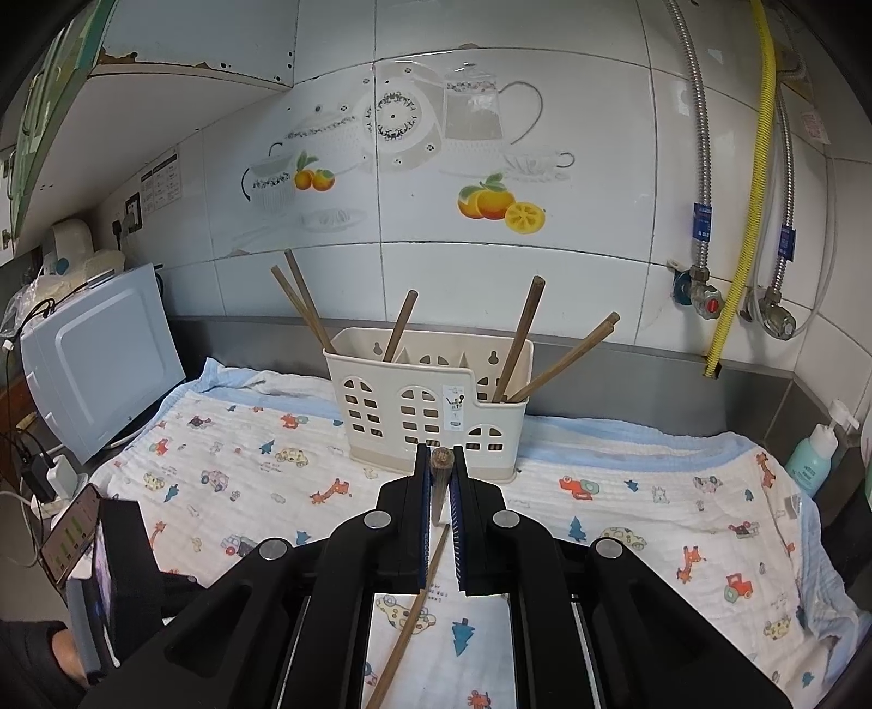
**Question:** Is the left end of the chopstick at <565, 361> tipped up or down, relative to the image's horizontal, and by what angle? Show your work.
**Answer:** Ends: left <509, 404>; right <620, 317>
Result: 38° down

